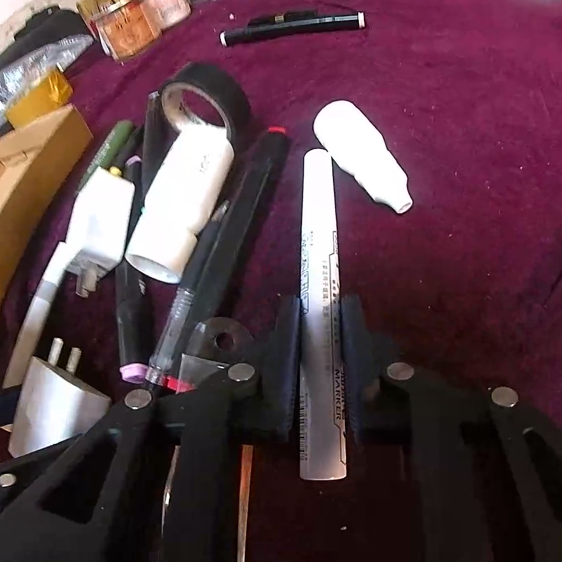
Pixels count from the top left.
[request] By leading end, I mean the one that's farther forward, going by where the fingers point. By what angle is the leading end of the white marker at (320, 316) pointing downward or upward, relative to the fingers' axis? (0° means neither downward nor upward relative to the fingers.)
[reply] 34 deg upward
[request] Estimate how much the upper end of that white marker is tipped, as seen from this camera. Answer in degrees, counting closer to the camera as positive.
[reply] -31
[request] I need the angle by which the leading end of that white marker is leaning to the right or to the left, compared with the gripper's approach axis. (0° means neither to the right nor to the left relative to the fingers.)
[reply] 1 deg to the left
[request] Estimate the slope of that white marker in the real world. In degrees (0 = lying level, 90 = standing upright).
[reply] 4 deg
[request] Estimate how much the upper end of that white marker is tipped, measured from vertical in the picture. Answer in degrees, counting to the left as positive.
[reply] 1
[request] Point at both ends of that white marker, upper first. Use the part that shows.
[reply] (317, 149) and (324, 480)
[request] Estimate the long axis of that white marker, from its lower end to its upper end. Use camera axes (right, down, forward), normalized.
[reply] [0.05, -0.87, 0.49]
